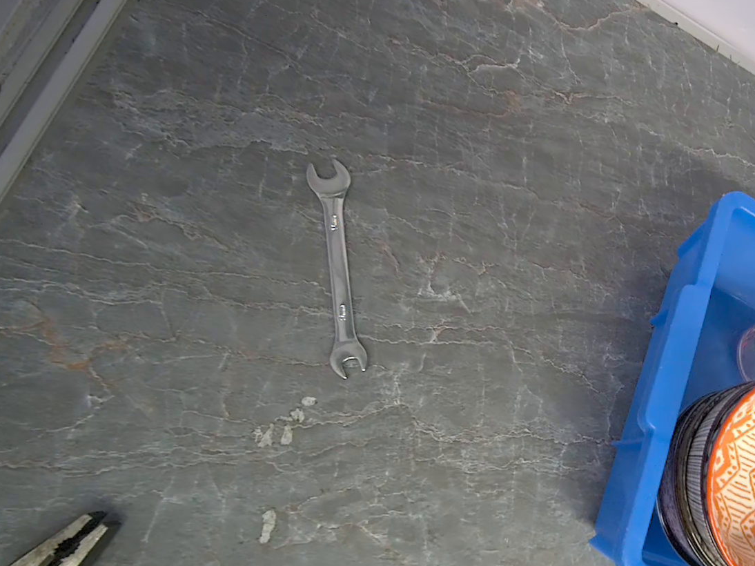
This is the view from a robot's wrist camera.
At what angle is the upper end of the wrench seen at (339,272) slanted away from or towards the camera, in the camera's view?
away by 20 deg
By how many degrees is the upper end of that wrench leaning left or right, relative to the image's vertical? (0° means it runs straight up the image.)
left by 6 deg
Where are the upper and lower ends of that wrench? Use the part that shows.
(327,159) and (349,378)
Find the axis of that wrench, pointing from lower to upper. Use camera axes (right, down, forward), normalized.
x=-0.07, y=-0.95, z=0.32
